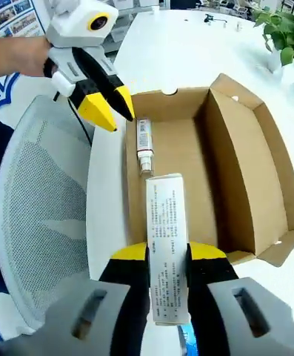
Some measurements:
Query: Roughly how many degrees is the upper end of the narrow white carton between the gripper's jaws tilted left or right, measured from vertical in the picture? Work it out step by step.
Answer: Ends: upper column 165, row 174; lower column 169, row 324
Result: 2° left
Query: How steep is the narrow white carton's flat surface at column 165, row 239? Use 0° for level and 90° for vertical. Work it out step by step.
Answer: Normal (right, down, forward): [-0.23, -0.33, -0.92]
Up: [-0.15, -0.31, -0.94]
Result: 5°
